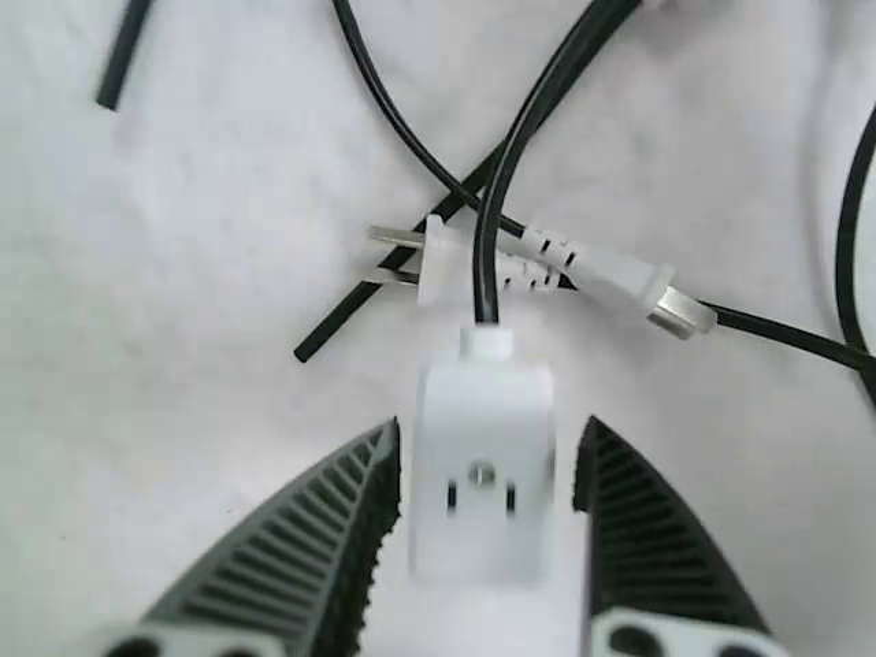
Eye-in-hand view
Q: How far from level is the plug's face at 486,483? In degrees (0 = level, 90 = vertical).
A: 21 degrees
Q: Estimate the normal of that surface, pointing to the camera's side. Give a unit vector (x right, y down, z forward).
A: [-0.13, 0.05, -0.99]
